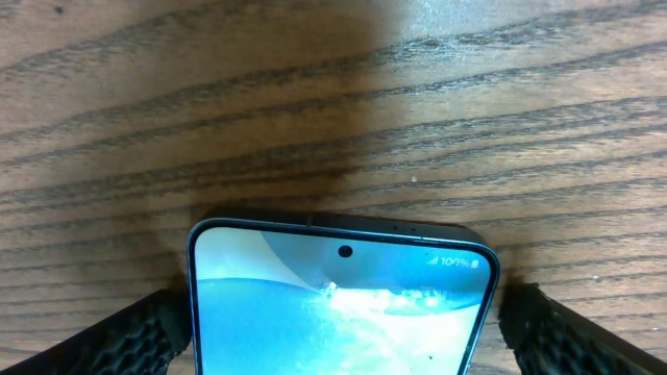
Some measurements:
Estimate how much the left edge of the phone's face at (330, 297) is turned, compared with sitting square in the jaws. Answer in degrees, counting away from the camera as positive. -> 0
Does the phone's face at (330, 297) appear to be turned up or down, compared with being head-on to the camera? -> Down.
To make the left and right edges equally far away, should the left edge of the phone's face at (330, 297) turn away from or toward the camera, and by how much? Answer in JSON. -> {"turn": "toward", "degrees": 1}
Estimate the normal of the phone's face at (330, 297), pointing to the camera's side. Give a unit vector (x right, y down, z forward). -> [-0.01, 0.32, -0.95]
